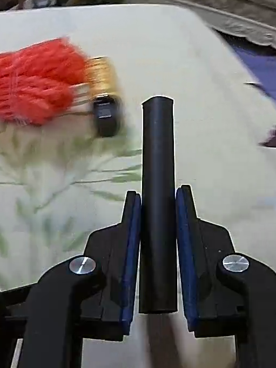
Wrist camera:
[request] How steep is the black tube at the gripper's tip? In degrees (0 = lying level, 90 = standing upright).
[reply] 9°
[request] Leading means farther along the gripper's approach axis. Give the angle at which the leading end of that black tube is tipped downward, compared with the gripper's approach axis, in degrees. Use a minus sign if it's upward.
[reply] -36
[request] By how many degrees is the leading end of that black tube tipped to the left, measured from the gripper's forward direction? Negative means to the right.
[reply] -1
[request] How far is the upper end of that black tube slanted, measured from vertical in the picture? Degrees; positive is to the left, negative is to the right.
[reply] 0
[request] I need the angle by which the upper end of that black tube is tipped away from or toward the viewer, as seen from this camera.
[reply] 26° away
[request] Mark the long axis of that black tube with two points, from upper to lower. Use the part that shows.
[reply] (159, 95) and (158, 314)
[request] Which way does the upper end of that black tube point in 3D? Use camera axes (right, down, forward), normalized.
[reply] x=0.04, y=-0.89, z=0.46
